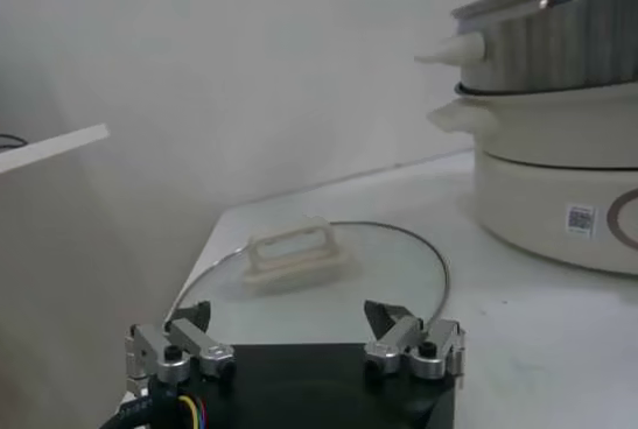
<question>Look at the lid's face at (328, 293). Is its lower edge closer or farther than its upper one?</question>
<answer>Closer</answer>
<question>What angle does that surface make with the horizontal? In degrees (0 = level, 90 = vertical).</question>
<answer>0°</answer>
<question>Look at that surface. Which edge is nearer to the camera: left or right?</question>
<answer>The right edge</answer>
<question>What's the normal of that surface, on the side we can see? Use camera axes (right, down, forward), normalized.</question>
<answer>(-0.22, -0.90, -0.37)</answer>
